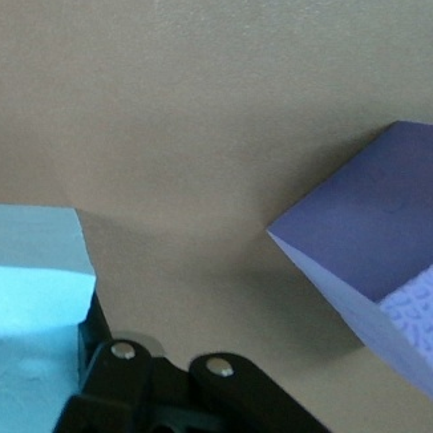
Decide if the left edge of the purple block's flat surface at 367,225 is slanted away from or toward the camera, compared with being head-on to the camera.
Away
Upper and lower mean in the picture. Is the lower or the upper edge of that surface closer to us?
Lower
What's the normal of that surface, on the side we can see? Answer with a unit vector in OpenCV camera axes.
(-0.56, -0.69, -0.46)
